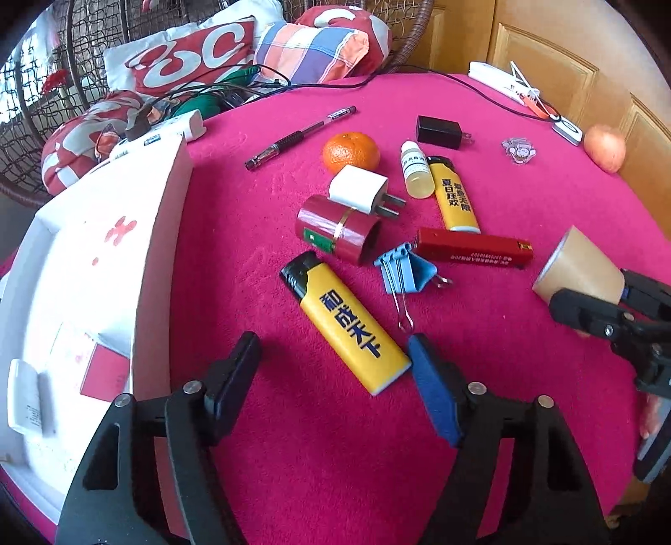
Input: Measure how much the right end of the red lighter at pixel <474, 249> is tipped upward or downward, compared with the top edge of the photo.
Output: 6° down.
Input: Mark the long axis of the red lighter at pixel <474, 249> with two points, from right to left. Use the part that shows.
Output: <533, 255> and <414, 243>
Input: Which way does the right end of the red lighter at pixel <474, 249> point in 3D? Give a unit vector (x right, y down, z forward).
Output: (0.99, 0.06, -0.10)
